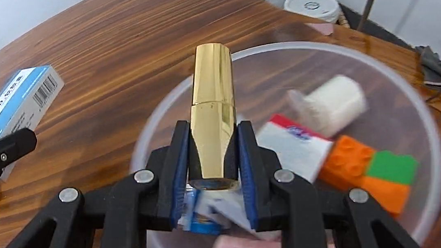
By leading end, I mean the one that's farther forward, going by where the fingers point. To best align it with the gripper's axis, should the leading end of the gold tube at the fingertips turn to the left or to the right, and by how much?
0 degrees

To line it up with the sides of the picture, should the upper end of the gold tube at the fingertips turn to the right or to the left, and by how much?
0 degrees

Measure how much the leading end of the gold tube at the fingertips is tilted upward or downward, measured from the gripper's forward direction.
37 degrees up

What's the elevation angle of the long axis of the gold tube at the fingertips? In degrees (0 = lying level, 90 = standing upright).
13 degrees

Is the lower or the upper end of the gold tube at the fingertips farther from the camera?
upper

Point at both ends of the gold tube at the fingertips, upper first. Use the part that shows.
column 212, row 43 and column 212, row 189

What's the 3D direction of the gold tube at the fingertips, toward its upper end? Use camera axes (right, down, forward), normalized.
[-0.01, -0.91, 0.42]

